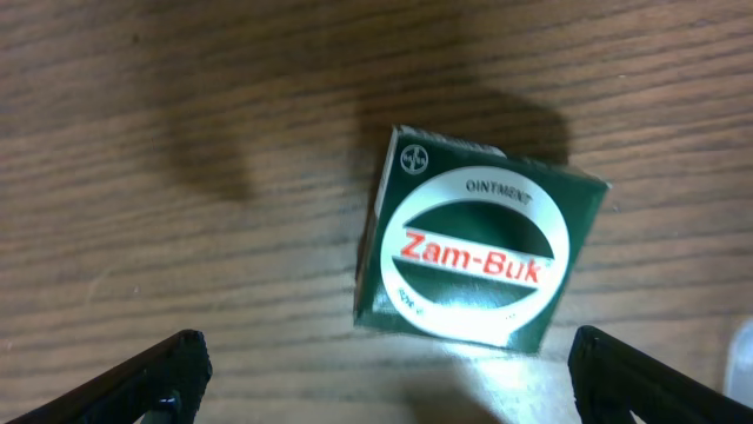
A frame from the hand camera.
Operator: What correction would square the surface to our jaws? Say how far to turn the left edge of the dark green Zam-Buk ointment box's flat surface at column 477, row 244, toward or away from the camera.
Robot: 0 degrees.
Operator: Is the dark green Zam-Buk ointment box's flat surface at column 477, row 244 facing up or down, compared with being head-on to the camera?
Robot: Down.
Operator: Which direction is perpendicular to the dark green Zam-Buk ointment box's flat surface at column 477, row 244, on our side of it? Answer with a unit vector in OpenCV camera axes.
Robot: (-0.01, 0.29, -0.96)
